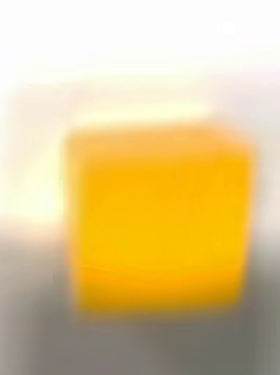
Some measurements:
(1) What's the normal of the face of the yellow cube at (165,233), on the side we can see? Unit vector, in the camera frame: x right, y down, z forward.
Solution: (0.20, 0.23, -0.95)
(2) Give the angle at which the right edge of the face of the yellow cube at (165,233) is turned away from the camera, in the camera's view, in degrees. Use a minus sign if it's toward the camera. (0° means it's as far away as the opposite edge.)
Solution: 14
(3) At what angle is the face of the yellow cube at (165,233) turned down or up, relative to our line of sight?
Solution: Down by 17°
